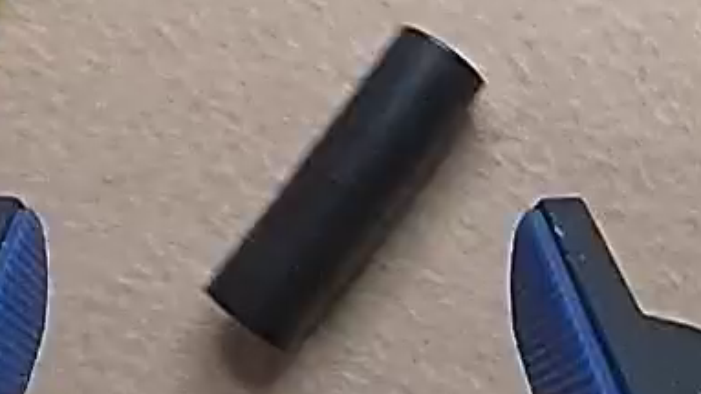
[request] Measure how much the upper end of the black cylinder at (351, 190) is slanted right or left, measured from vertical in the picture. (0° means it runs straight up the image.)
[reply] Right by 35 degrees.
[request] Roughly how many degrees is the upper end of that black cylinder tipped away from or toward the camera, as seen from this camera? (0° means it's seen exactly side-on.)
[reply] Away by 3 degrees.
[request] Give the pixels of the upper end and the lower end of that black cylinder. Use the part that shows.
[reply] (450, 48) and (250, 330)
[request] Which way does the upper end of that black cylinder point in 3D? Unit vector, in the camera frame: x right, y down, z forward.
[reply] [0.57, -0.82, 0.05]
